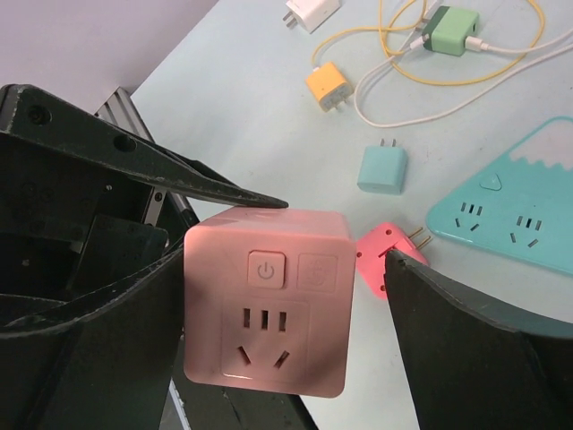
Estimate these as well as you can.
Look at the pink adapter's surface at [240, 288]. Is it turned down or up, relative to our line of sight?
down
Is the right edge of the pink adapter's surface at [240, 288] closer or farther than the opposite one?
closer
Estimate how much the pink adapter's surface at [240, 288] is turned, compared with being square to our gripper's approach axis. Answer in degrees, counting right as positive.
-9
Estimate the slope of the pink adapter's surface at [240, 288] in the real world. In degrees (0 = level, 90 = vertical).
33°
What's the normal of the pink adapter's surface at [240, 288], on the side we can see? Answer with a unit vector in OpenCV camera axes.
[-0.13, 0.10, -0.99]
